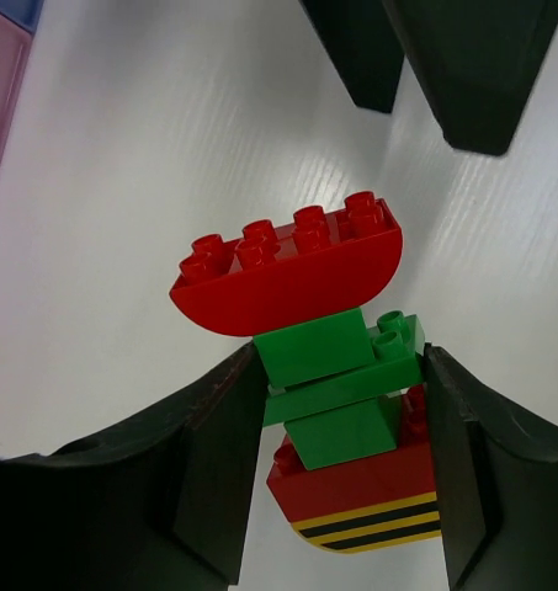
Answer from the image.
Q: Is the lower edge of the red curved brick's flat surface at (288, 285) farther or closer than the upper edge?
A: farther
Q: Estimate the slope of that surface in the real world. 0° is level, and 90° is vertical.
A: 19°
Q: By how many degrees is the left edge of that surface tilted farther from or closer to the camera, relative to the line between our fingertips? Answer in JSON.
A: {"direction": "closer", "degrees": 5}
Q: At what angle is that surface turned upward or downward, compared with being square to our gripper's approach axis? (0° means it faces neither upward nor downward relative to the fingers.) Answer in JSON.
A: {"direction": "up", "degrees": 26}
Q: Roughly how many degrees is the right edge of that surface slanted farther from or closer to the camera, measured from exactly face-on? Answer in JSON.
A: {"direction": "closer", "degrees": 4}
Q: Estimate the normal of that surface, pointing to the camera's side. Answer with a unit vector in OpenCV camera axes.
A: (-0.08, 0.40, -0.91)
